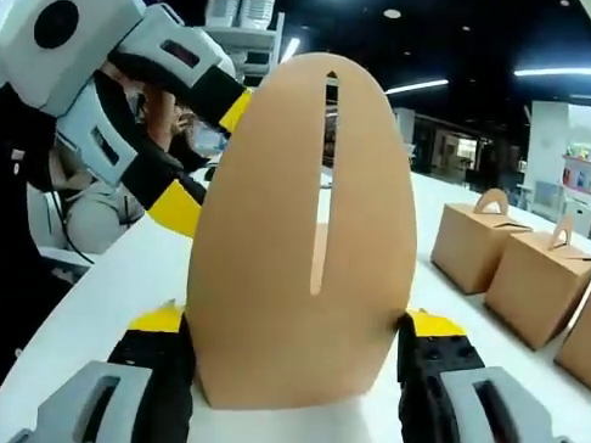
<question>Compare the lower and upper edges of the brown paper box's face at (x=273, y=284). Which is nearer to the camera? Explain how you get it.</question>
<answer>Normal (right, down, forward): x=0.17, y=0.28, z=-0.94
Result: Upper.</answer>
